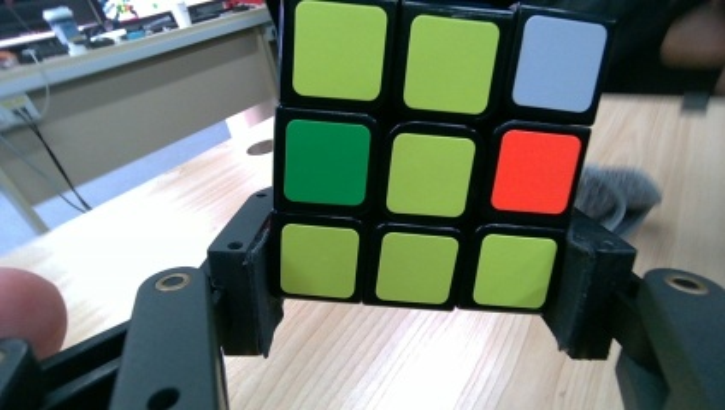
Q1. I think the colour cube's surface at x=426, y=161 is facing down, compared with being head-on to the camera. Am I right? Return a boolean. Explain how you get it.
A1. Normal (right, down, forward): x=-0.03, y=0.27, z=-0.96
Result: true

